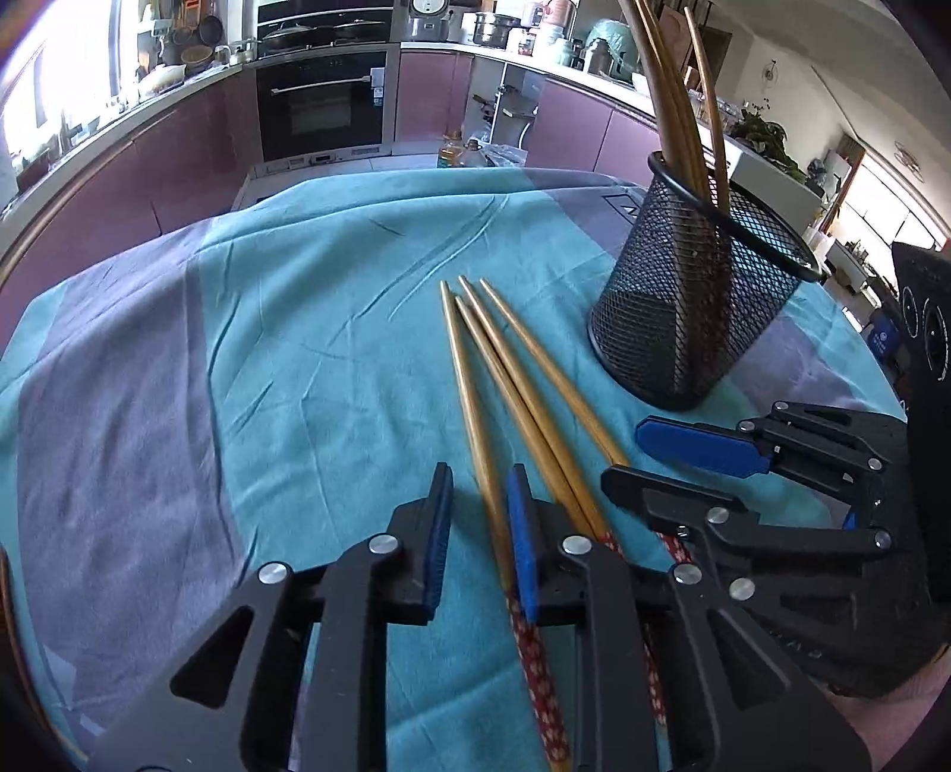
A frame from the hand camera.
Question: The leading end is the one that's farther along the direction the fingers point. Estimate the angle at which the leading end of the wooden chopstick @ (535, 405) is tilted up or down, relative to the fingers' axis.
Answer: 42° up

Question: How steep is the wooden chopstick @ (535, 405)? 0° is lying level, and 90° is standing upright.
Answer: 1°

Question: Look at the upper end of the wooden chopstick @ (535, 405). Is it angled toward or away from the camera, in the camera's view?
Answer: away from the camera

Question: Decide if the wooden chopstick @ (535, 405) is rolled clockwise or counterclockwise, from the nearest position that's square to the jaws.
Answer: counterclockwise

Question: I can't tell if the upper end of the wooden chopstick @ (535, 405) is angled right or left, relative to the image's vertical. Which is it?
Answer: left

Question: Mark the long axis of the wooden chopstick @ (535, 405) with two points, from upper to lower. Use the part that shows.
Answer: (460, 276) and (605, 536)

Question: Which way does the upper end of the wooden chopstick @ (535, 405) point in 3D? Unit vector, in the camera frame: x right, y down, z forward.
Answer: x=-0.38, y=-0.78, z=0.49

